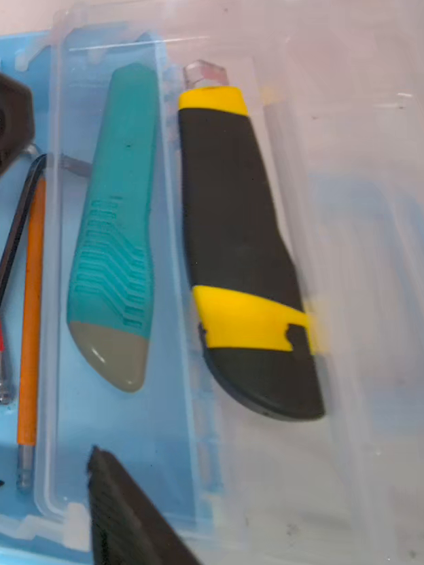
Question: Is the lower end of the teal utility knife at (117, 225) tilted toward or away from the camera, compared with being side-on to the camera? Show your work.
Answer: Ends: lower (101, 386); upper (133, 63)
Axis, upper to lower (right, down, forward): (-0.03, 0.91, -0.41)
Result: toward the camera

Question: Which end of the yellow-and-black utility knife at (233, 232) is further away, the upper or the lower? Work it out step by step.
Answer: Ends: lower (270, 419); upper (199, 61)
Axis, upper to lower (right, down, forward): (0.12, 0.92, -0.38)
Result: the upper end

